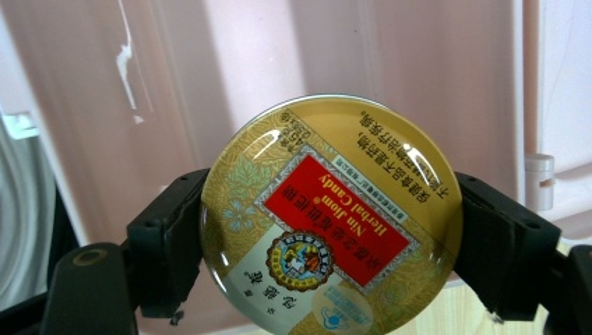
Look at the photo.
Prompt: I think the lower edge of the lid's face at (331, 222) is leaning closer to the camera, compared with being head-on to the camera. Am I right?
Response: nope

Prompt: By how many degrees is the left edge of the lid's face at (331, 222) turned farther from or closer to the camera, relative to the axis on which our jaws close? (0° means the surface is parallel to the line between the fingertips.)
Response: 2° farther

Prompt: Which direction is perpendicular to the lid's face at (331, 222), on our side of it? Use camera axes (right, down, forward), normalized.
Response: [-0.03, 0.17, -0.98]

